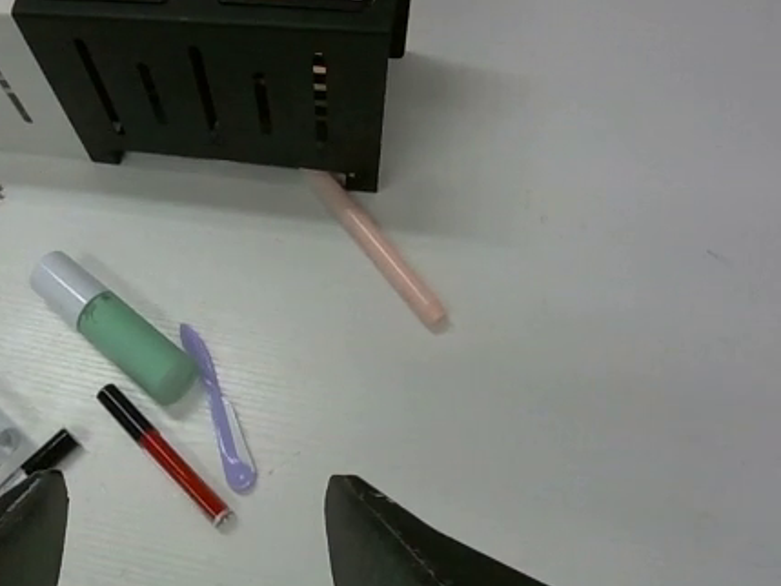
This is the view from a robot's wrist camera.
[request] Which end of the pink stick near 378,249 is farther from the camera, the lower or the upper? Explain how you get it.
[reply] Ends: upper 311,169; lower 445,329
Axis, lower to upper (right, down, forward): (-0.60, -0.74, 0.29)
Result: The upper end.
